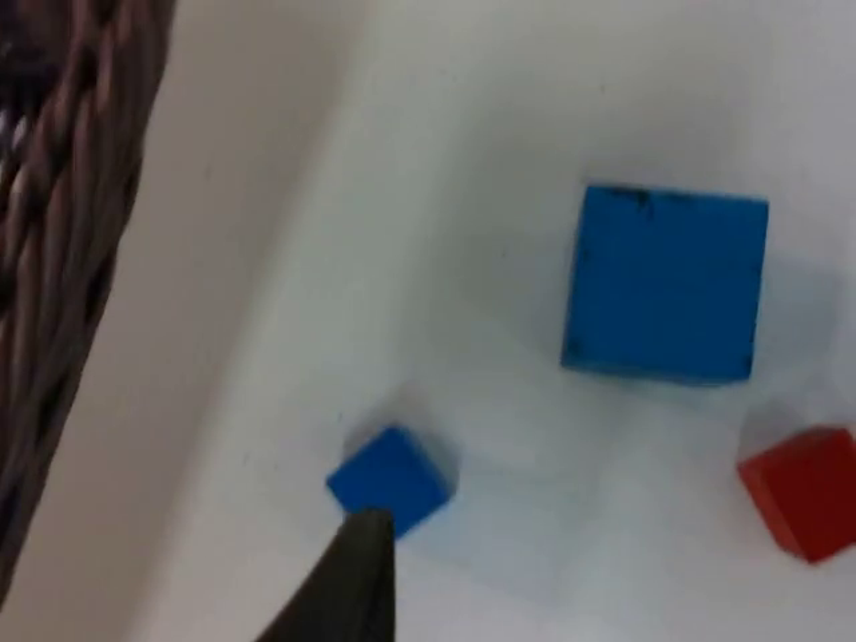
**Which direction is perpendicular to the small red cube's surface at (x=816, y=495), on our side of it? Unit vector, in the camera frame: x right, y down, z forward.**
x=-0.13, y=-0.09, z=-0.99

